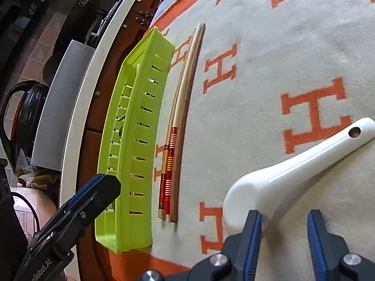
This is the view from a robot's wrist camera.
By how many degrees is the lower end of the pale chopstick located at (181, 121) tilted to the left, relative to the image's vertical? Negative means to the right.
8
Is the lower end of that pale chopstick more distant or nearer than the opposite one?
nearer
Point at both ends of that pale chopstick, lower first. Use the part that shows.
(174, 222) and (201, 23)
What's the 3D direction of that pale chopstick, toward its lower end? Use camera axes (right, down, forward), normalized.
(-0.09, 0.95, -0.29)
